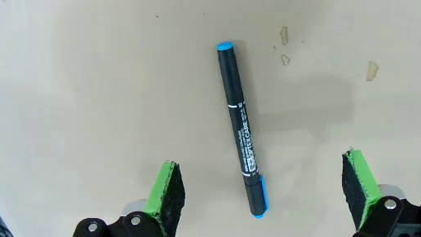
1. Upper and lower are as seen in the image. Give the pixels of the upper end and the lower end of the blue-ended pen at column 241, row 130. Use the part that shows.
column 223, row 42 and column 260, row 217
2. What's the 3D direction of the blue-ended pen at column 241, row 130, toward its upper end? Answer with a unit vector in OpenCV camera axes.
[-0.22, -0.86, -0.47]
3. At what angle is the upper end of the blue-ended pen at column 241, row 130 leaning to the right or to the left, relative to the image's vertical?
12 degrees left.
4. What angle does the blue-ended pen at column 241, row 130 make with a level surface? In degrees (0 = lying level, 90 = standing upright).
0 degrees.
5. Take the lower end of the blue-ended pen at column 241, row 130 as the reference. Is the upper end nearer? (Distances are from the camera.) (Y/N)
Y
